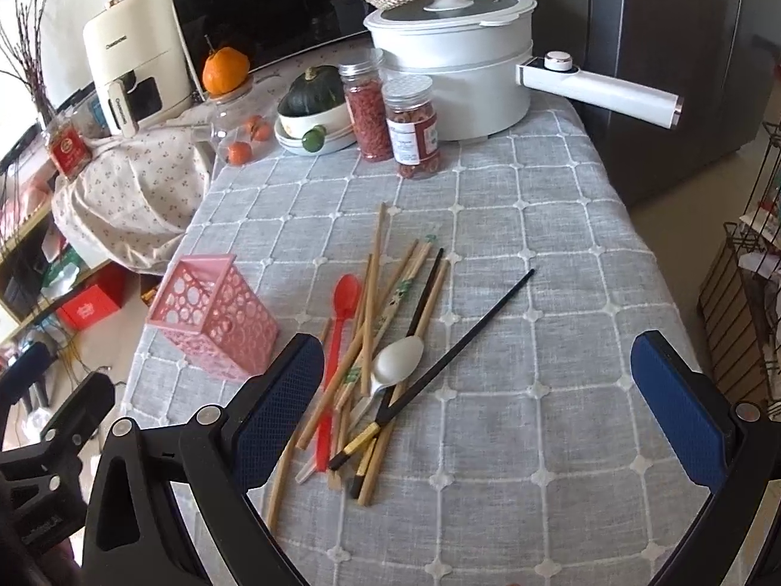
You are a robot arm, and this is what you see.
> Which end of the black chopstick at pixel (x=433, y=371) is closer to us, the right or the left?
left
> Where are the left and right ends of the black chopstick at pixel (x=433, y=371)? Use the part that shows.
(x=329, y=468) and (x=534, y=268)
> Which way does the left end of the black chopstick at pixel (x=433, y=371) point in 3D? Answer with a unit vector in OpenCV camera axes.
(-0.74, 0.61, -0.29)
